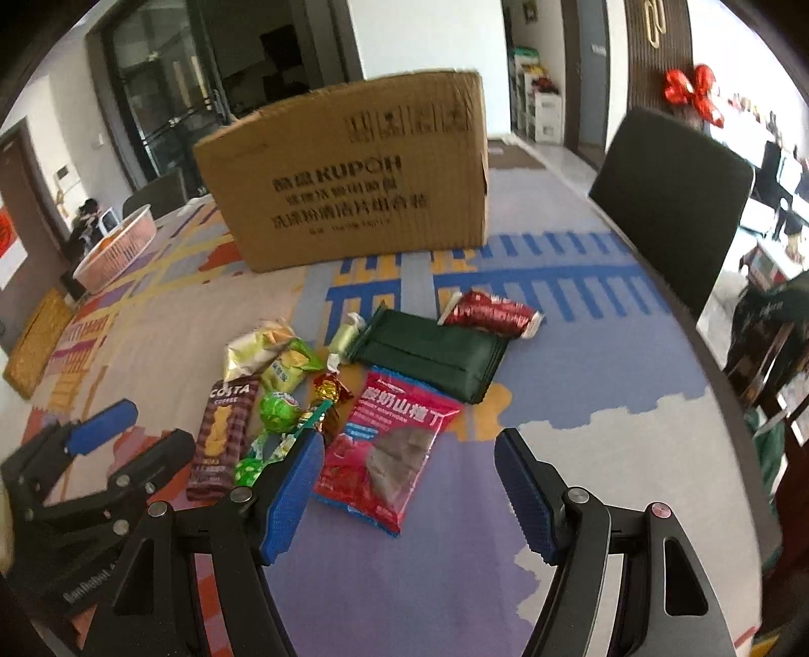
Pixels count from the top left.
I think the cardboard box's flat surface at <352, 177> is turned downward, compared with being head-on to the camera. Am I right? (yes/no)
Yes.
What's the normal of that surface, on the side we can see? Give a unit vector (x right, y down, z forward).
(-0.06, 0.78, -0.62)
